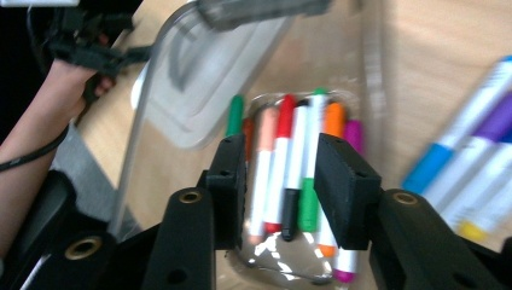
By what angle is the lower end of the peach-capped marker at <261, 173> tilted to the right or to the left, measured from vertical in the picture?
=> Left by 7°
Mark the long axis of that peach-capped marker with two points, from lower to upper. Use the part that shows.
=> <253, 243> and <270, 106>
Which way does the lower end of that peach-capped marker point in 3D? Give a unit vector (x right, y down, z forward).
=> (-0.13, 0.97, -0.22)
